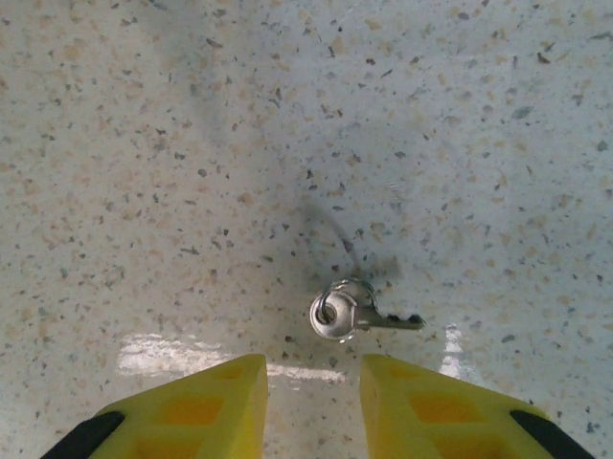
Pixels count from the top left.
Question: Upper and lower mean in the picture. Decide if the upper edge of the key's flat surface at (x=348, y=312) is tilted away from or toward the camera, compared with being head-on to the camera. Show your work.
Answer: Normal (right, down, forward): x=-0.16, y=0.16, z=-0.97
Result: toward the camera

